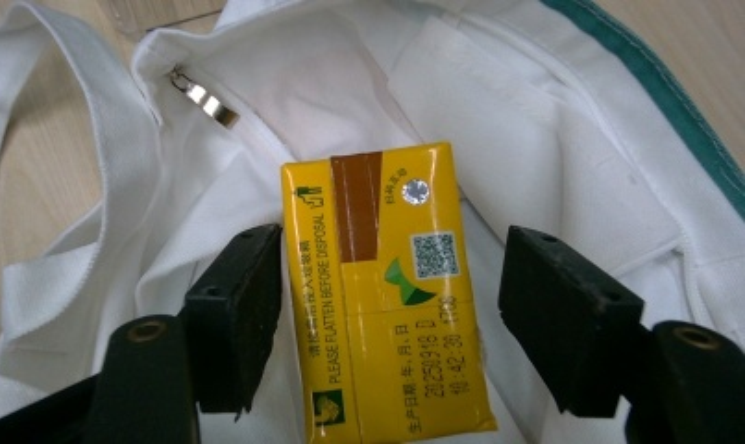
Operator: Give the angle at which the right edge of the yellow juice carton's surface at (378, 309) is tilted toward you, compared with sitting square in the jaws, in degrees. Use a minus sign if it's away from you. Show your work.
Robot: Normal (right, down, forward): [0.03, -0.17, -0.98]
Line between the fingertips: [1.00, 0.01, 0.06]
Result: 1
